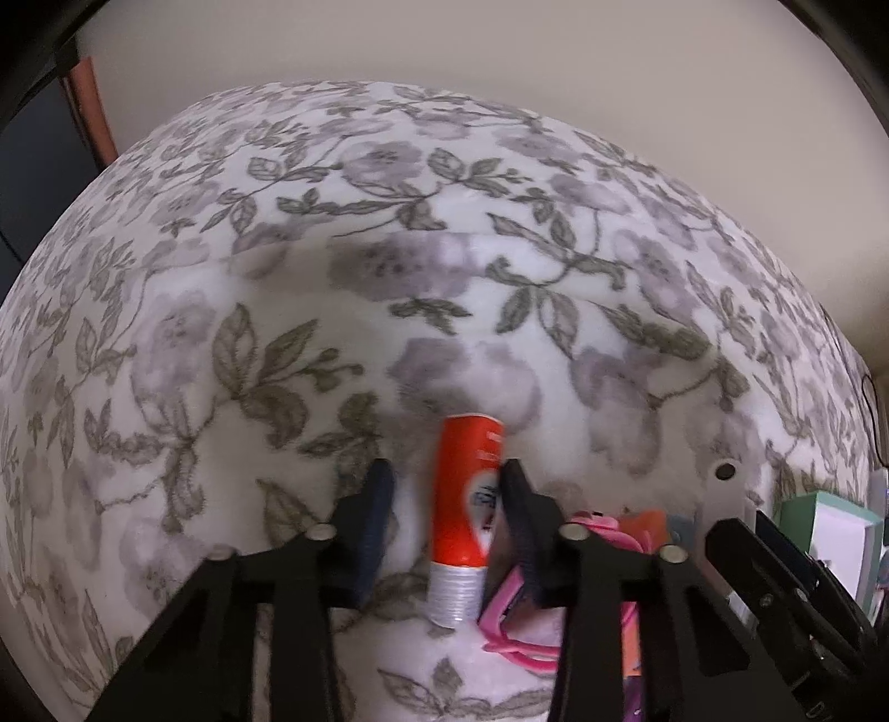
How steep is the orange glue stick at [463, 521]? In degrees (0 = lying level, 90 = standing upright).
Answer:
6 deg.
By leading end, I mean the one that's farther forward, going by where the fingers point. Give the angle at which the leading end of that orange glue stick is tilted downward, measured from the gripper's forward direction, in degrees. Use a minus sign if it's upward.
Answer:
-57
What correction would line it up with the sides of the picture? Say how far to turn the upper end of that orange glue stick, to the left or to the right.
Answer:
Turn it 6 deg left.
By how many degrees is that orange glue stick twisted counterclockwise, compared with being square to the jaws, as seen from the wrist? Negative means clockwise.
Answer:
-7
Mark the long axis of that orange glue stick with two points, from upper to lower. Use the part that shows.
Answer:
[473, 413] and [450, 628]
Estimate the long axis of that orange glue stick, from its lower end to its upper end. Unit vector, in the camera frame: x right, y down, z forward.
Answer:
(0.10, -0.93, 0.35)
